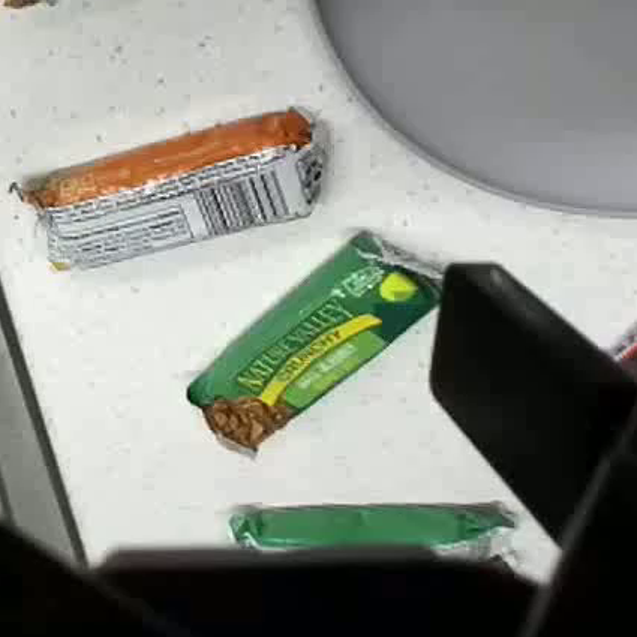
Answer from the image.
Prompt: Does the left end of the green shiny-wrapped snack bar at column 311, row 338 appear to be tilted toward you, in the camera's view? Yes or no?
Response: no

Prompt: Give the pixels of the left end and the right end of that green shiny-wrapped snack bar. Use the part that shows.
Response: column 208, row 427 and column 418, row 246

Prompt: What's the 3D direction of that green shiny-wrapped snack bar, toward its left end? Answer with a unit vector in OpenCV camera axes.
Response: [-0.66, 0.62, 0.43]

